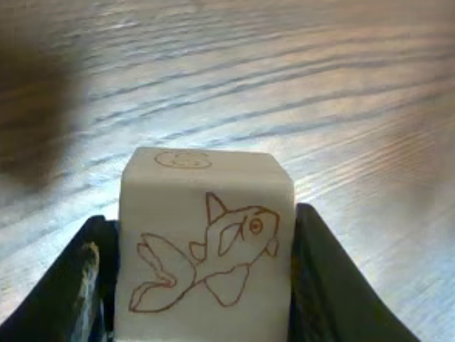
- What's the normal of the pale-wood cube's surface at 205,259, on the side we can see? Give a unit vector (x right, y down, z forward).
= [0.13, 0.26, -0.96]
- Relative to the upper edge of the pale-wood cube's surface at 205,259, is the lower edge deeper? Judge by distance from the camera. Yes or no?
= Yes
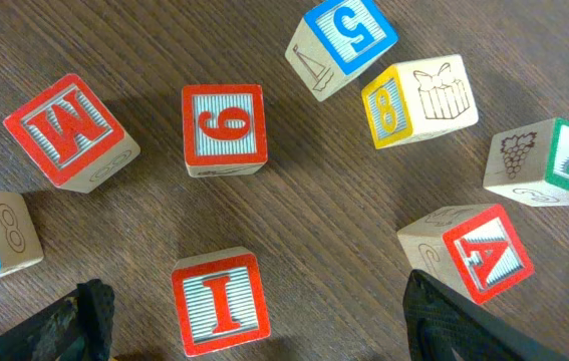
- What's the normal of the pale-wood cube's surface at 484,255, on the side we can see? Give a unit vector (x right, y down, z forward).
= [0.22, -0.12, -0.97]
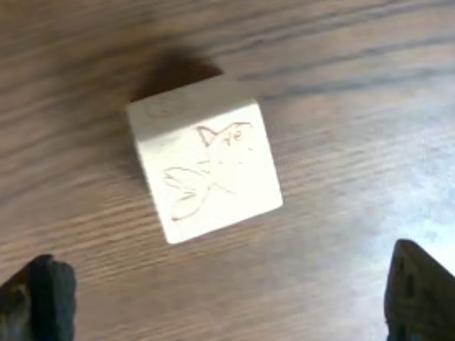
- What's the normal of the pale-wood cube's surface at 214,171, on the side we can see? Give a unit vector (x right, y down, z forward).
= [0.20, 0.39, -0.90]
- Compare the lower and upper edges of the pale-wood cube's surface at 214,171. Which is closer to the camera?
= The upper edge
